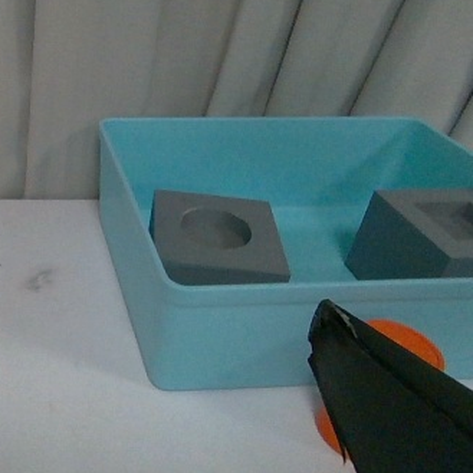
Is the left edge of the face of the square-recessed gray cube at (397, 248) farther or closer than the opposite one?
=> farther
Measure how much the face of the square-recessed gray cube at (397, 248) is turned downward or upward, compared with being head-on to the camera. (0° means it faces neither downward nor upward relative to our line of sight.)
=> downward by 9 degrees
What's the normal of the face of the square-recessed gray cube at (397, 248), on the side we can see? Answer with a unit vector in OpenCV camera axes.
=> [-0.90, 0.08, -0.43]
